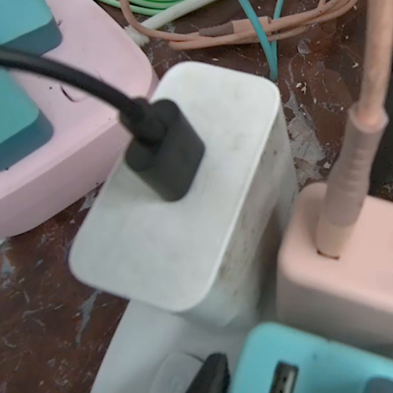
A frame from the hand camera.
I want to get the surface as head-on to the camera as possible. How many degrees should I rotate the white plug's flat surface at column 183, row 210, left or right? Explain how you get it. Normal (right, down, forward): x=-0.24, y=-0.38, z=-0.89
Result: turn it 16 degrees right
